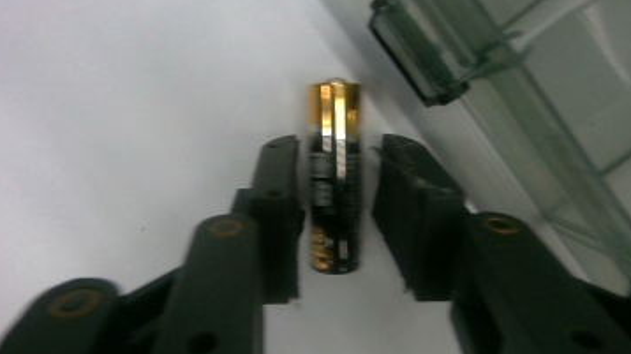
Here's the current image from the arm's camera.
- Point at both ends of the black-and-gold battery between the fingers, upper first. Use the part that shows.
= (331,80) and (338,272)
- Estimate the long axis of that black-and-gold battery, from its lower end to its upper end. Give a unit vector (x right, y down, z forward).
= (-0.04, -0.99, -0.15)
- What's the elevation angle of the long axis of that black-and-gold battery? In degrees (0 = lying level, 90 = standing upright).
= 1 degree
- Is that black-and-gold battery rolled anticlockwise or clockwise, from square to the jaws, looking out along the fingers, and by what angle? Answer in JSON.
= {"direction": "anticlockwise", "degrees": 3}
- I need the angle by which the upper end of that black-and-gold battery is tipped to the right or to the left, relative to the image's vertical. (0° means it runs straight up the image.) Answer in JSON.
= {"direction": "left", "degrees": 2}
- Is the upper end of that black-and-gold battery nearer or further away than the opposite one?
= nearer
